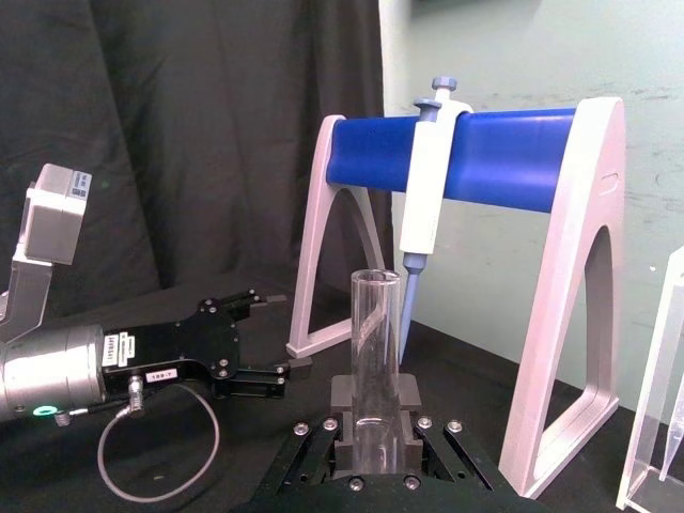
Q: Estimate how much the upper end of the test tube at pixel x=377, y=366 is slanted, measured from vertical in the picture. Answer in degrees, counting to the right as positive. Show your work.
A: Ends: upper x=376, y=269; lower x=378, y=474
Result: -1
